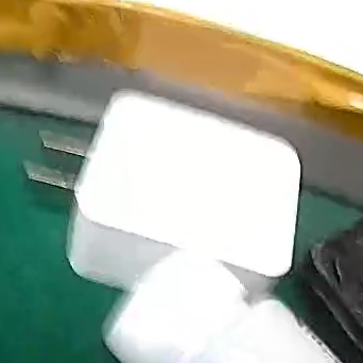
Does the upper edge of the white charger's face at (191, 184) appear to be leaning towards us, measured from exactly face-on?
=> No.
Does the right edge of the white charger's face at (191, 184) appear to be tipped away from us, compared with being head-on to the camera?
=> Yes.
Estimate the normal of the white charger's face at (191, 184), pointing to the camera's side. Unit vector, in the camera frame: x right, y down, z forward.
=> x=0.23, y=-0.65, z=-0.73
